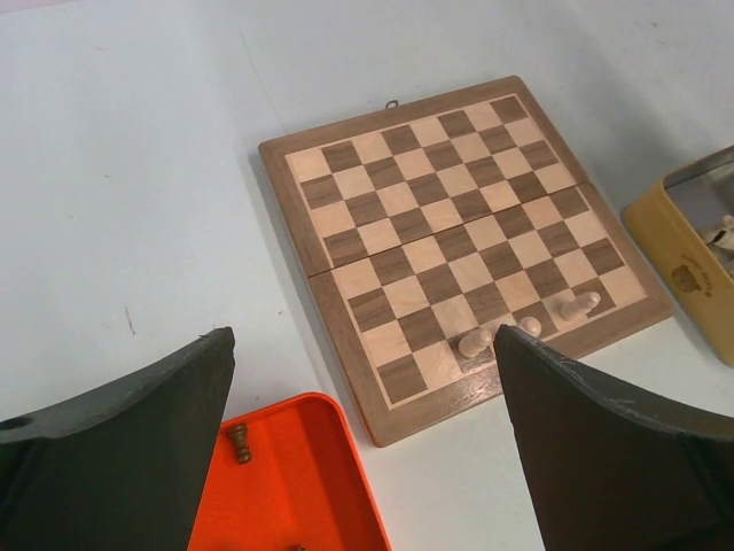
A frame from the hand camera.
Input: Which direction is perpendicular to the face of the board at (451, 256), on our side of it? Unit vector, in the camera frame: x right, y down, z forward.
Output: (0.09, -0.38, -0.92)
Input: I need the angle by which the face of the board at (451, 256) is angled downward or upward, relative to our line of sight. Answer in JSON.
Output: {"direction": "up", "degrees": 25}
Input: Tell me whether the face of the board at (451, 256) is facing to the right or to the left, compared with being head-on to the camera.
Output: right
